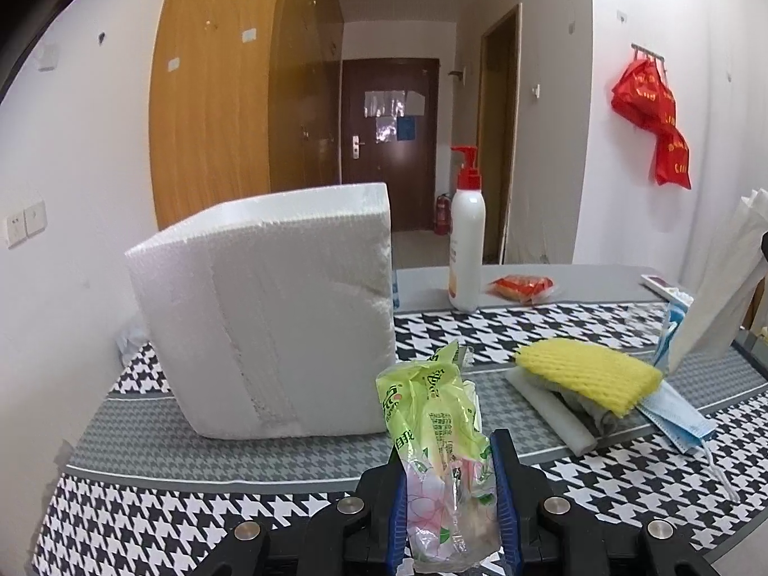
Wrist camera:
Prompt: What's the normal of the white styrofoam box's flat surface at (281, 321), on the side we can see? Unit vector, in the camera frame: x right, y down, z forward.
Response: (0.04, 0.39, -0.92)

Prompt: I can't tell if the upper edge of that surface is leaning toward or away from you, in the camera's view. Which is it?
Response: Toward

